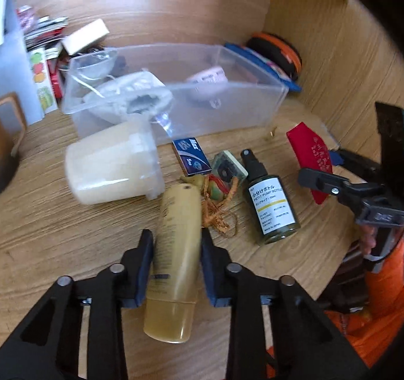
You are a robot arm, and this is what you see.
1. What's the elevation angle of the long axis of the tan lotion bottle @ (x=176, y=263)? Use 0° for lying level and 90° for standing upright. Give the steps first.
Ends: upper (x=186, y=183); lower (x=165, y=342)
Axis, lower to upper (right, down, forward): x=0.05, y=-0.85, z=0.52
Up: x=0.23, y=-0.51, z=-0.83
Result: 1°.
